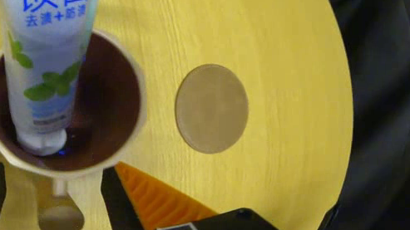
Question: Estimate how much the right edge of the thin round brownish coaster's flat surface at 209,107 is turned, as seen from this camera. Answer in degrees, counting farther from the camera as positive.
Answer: 38

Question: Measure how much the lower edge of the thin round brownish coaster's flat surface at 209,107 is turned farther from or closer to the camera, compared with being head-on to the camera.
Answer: 4° closer

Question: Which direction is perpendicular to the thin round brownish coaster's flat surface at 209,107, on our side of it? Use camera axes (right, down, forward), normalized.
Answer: [0.60, -0.02, -0.80]

